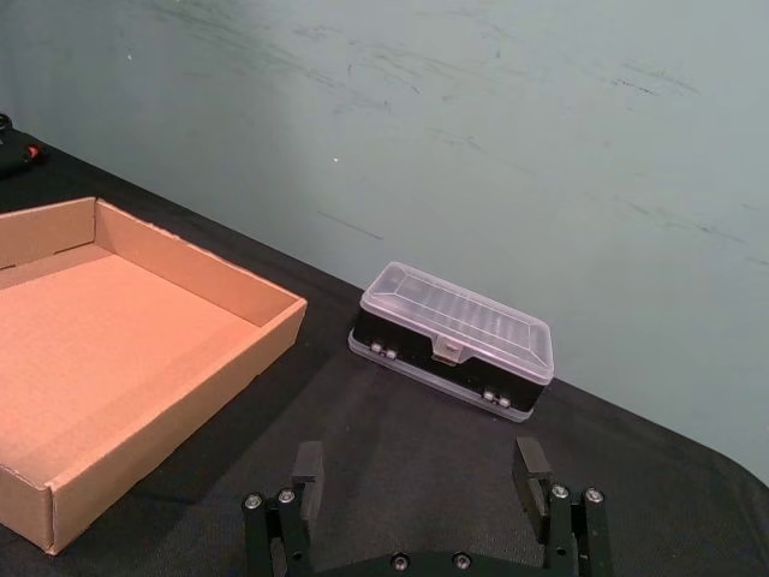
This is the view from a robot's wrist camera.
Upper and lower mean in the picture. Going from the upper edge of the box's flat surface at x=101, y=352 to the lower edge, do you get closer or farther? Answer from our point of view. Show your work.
Normal (right, down, forward): [0.31, -0.85, -0.43]
Result: Closer.
